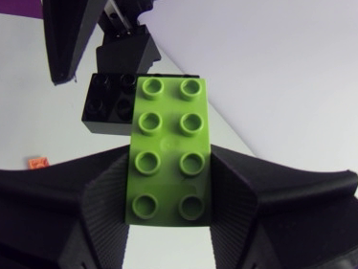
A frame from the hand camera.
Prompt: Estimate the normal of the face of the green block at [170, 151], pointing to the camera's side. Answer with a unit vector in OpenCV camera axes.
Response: (0.01, -0.28, -0.96)

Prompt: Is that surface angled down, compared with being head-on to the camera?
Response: Nope

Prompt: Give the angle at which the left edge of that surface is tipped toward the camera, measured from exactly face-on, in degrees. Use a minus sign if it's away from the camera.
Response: -2

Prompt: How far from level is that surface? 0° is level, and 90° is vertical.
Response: 45 degrees

